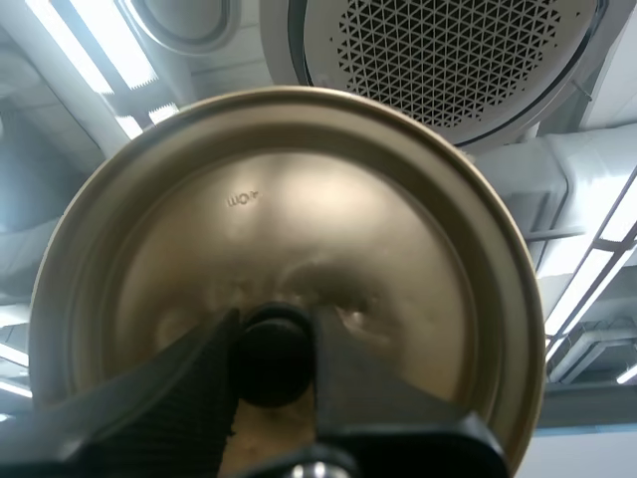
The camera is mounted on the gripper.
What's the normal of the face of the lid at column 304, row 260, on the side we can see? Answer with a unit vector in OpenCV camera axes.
(-0.05, -0.04, -1.00)
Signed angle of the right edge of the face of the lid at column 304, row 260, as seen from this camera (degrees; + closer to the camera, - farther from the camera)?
5
